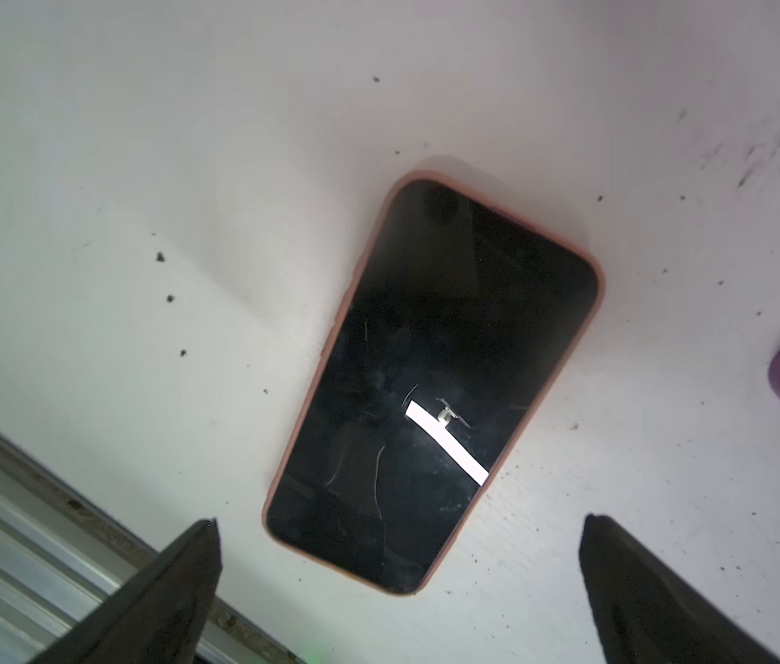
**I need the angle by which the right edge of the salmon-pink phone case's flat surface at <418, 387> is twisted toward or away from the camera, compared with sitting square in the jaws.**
Toward by 6 deg

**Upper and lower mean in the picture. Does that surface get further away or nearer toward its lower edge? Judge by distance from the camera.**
Further away

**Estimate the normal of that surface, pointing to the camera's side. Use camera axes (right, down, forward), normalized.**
x=-0.12, y=0.31, z=-0.94

